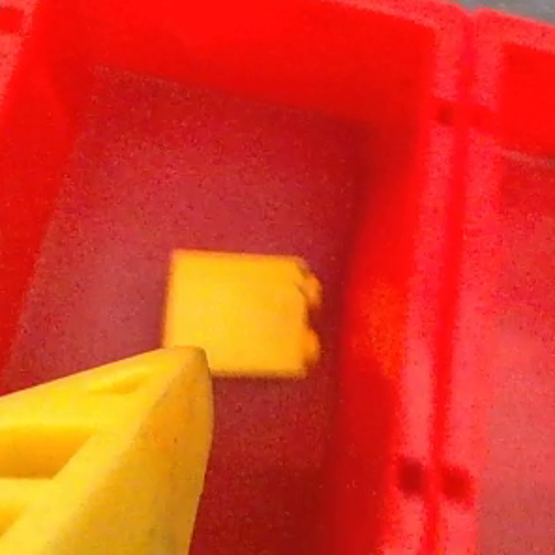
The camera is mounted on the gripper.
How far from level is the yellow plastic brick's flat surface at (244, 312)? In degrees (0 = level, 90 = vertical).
2°.
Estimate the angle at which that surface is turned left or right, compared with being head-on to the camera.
Right by 3°.
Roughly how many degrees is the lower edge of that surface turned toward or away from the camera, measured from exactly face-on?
Toward by 6°.
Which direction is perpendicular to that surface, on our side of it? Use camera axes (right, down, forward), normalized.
x=0.09, y=-0.15, z=-0.98
